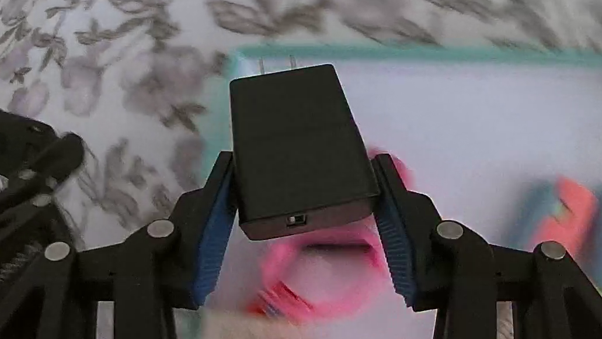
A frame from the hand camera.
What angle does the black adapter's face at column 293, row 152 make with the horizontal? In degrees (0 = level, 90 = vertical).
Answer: 5 degrees.
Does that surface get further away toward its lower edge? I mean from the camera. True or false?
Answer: False.
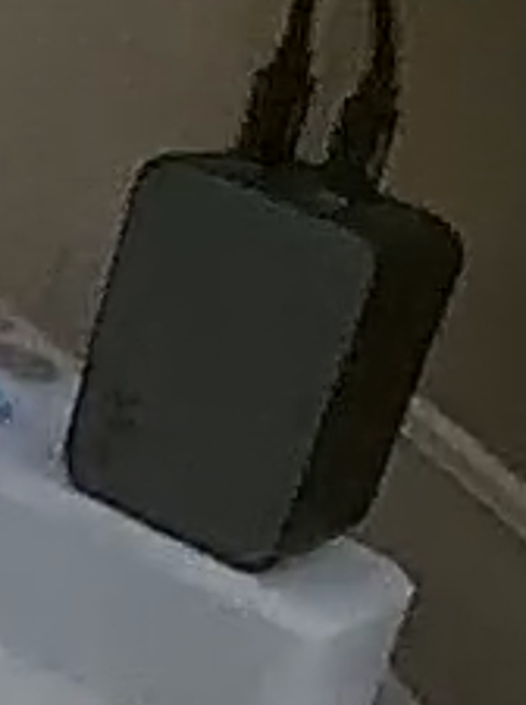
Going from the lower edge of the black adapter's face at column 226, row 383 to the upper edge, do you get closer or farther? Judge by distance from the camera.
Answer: Closer.
